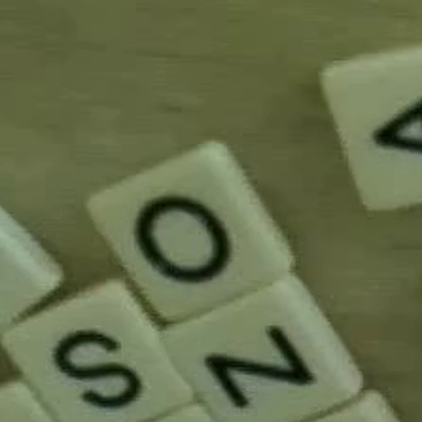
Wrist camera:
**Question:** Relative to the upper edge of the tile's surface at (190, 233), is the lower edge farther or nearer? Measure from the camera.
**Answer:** farther

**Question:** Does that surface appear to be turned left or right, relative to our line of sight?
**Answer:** left

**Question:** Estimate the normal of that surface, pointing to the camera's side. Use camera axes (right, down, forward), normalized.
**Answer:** (-0.31, 0.38, -0.87)

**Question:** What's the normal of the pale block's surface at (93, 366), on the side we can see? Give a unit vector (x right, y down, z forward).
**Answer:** (-0.32, 0.40, -0.86)

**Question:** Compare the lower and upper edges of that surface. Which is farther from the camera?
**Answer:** lower

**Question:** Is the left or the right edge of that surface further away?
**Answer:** left

